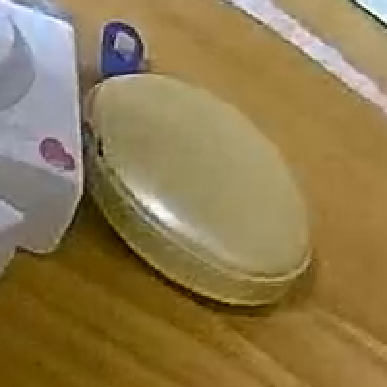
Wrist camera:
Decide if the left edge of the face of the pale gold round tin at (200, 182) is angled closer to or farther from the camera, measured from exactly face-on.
Closer.
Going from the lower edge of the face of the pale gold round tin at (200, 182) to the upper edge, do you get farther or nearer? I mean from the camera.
Farther.
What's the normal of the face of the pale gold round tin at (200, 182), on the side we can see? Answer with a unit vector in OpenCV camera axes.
[0.43, -0.67, -0.60]
